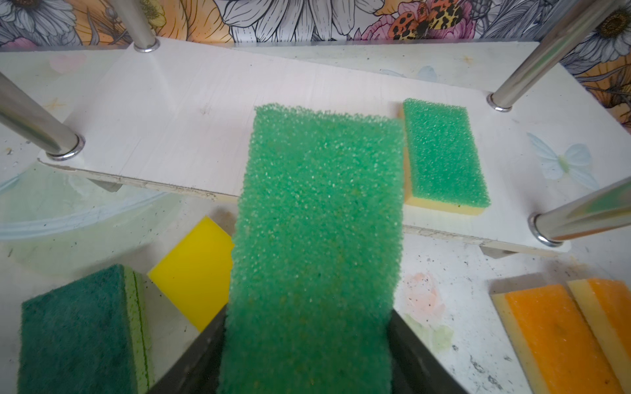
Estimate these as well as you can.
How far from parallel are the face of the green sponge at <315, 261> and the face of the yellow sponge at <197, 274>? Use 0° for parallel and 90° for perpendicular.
15 degrees
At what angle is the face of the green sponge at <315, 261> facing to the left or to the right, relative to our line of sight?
right by 5 degrees
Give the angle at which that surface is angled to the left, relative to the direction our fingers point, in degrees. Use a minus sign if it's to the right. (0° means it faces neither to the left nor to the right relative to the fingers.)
-3
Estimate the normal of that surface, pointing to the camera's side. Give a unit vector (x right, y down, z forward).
(0.08, -0.20, -0.98)
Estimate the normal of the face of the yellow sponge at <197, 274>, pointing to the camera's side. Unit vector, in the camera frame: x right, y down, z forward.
(0.09, -0.45, -0.89)
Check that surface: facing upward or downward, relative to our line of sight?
up
